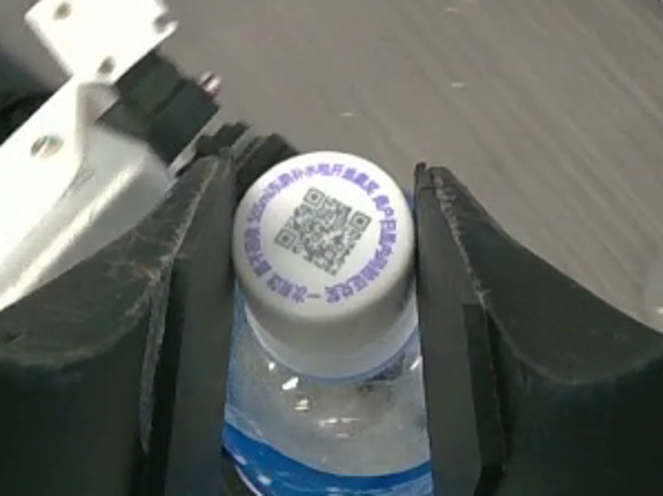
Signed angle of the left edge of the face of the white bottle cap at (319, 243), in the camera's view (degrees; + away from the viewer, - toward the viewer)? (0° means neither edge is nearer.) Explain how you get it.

Normal (right, down, forward): (-0.05, -0.35, -0.93)
Result: 4

